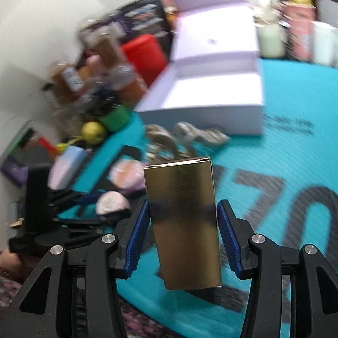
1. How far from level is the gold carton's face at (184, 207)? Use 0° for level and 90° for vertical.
35 degrees
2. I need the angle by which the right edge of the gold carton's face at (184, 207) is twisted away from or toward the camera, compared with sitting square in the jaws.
4 degrees toward the camera
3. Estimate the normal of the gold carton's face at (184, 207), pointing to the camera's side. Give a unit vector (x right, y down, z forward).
x=-0.15, y=-0.05, z=-0.99
